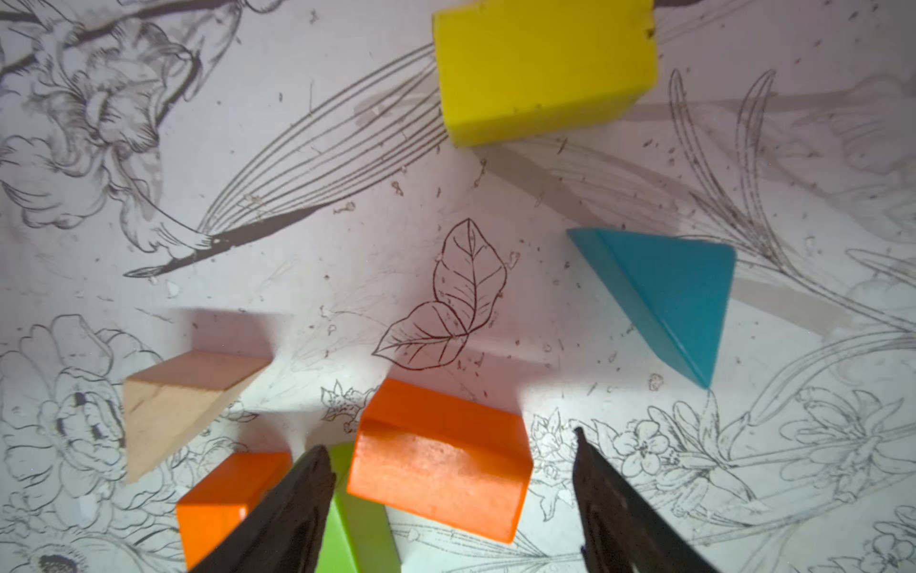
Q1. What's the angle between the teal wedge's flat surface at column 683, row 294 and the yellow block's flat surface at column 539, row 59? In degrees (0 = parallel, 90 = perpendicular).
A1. 0 degrees.

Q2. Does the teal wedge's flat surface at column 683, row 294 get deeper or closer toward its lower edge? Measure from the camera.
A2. Deeper.

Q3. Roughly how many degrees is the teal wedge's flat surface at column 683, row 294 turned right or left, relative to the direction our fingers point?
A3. Left by 6 degrees.

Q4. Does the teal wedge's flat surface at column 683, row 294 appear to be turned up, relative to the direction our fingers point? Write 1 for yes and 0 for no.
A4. 1

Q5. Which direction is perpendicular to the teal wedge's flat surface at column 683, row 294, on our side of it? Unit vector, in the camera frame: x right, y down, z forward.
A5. [-0.08, 0.14, -0.99]

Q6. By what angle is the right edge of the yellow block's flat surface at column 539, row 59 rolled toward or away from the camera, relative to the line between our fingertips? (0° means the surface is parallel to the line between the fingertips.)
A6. Toward the camera by 6 degrees.

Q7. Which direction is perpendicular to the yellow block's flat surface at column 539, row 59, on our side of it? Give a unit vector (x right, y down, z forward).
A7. [-0.08, 0.15, -0.99]

